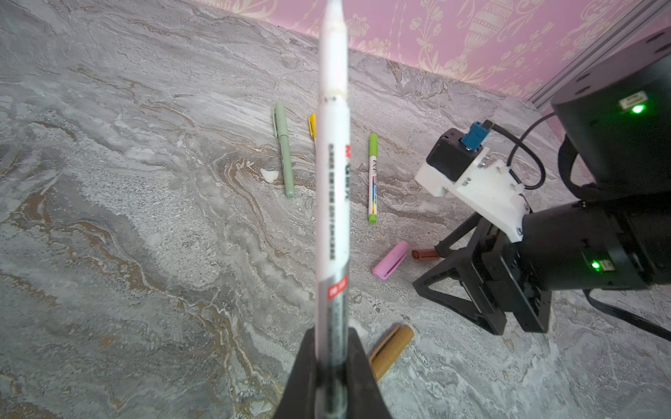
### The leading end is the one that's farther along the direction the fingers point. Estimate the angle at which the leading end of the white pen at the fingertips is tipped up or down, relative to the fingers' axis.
69 degrees up.

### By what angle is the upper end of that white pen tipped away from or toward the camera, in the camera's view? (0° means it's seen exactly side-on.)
11 degrees toward the camera.

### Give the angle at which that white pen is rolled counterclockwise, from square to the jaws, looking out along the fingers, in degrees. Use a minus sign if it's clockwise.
-1

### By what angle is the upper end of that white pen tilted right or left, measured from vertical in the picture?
1 degree right.

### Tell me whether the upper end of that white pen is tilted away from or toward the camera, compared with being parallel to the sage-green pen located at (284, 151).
Toward the camera.

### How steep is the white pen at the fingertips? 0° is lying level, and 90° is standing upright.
35 degrees.

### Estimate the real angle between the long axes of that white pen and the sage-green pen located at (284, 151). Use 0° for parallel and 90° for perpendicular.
34 degrees.

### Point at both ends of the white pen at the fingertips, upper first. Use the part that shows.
(335, 0) and (331, 418)

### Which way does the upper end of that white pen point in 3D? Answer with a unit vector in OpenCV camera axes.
(0.01, -0.99, -0.12)

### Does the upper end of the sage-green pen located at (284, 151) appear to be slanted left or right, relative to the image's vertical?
Left.

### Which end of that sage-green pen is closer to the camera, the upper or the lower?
The lower end.

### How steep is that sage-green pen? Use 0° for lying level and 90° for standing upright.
0 degrees.

